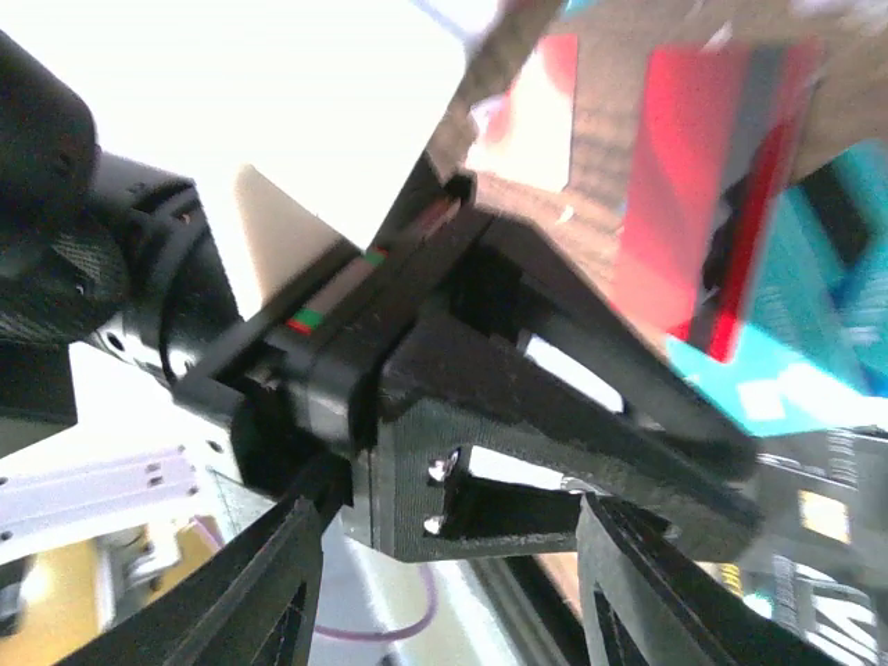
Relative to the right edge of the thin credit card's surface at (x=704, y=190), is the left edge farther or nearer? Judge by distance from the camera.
farther
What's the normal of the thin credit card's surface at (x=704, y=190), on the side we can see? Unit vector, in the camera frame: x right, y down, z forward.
(-0.92, 0.19, -0.35)
